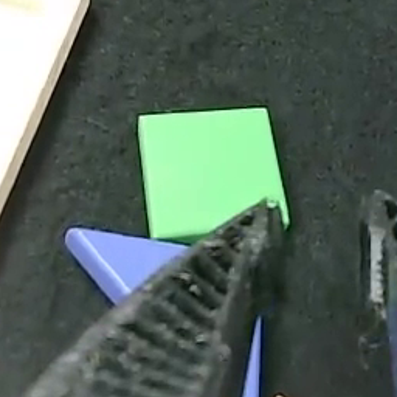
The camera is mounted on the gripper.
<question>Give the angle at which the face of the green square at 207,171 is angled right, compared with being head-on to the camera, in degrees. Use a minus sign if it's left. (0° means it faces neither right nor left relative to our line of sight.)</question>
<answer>5</answer>
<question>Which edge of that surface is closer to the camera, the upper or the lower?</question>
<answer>lower</answer>
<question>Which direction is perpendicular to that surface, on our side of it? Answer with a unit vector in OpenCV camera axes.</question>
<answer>[0.07, -0.39, -0.92]</answer>
